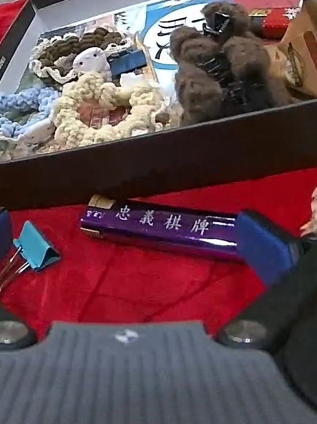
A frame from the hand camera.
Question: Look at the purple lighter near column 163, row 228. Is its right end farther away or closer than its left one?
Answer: closer

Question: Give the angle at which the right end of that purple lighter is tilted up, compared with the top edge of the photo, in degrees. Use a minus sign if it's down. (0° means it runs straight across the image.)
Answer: -9

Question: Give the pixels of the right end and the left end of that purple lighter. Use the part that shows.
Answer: column 246, row 239 and column 81, row 214

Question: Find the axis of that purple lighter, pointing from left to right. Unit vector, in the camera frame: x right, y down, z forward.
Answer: [0.89, 0.12, -0.44]

